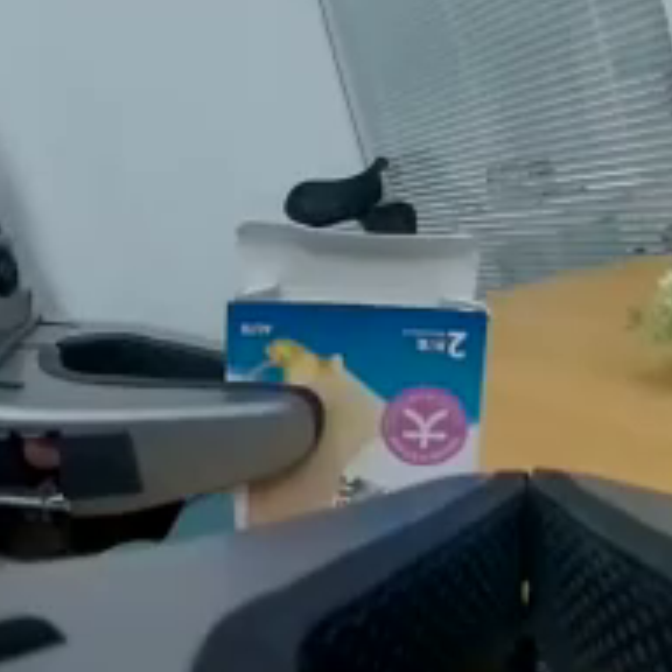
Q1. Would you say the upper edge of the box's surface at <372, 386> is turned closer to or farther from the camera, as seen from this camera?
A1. closer to the camera

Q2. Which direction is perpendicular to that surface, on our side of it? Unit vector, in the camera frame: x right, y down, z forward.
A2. (-0.07, 0.26, -0.96)

